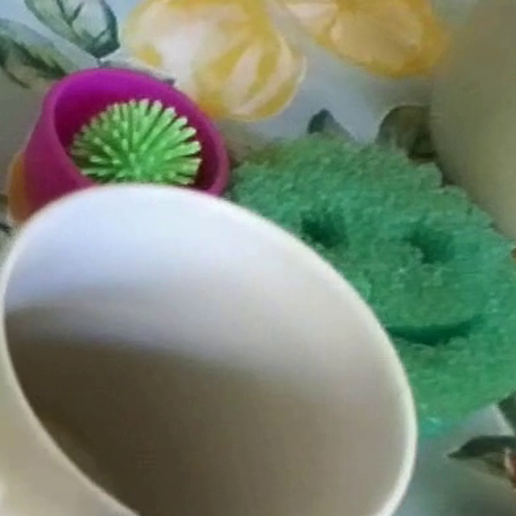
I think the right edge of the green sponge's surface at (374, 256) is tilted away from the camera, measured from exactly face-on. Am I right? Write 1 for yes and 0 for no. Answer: 1
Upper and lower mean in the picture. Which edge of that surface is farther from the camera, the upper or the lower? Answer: upper
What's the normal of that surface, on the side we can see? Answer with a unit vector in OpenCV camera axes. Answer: (0.55, -0.57, -0.61)
